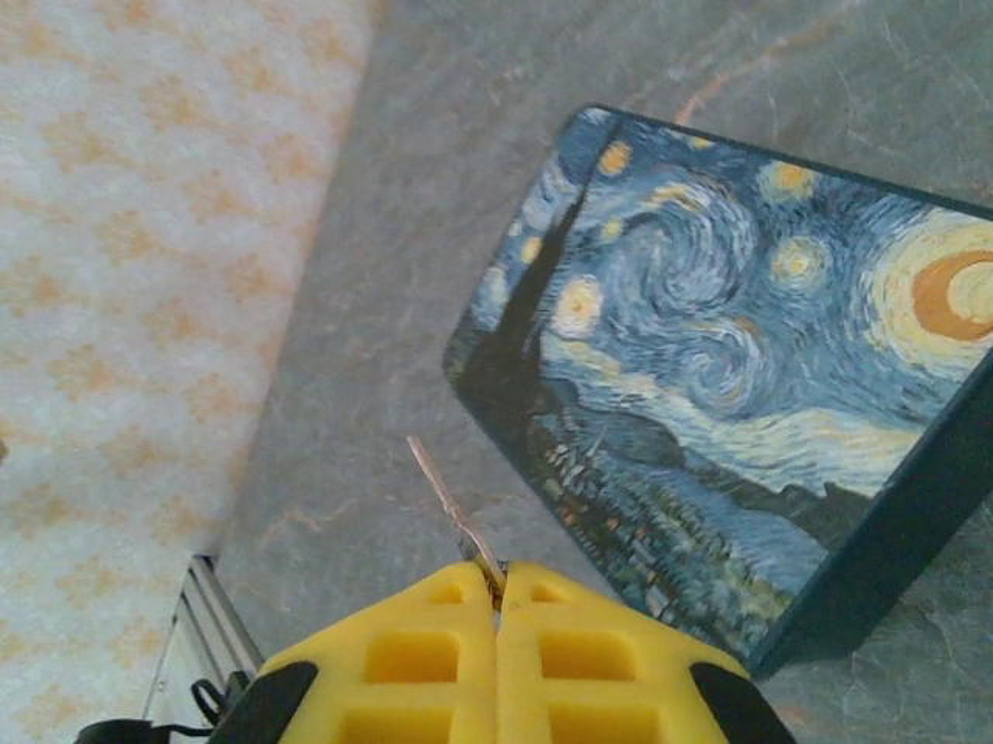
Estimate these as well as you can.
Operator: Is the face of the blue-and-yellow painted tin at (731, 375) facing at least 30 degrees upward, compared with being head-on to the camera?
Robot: no
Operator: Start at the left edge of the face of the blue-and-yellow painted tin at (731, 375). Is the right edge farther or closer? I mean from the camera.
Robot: closer
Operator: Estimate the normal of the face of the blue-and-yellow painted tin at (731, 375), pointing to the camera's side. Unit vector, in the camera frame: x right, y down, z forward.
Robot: [-0.75, -0.22, -0.62]
